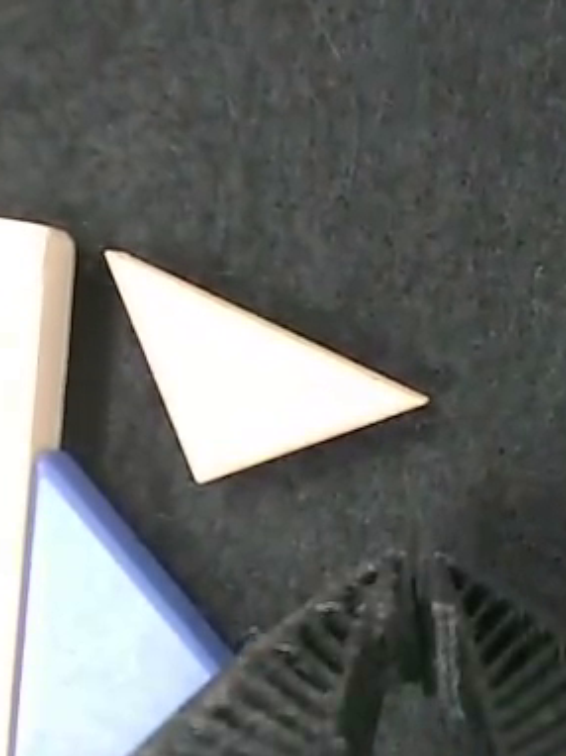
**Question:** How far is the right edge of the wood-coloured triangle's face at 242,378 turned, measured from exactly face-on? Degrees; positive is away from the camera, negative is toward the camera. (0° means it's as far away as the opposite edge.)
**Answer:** -14

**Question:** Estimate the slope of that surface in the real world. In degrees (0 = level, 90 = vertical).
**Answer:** 2 degrees

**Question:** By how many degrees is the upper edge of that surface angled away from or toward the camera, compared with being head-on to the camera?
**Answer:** 0 degrees

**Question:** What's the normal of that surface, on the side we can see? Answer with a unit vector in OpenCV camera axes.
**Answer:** (-0.21, -0.01, -0.98)

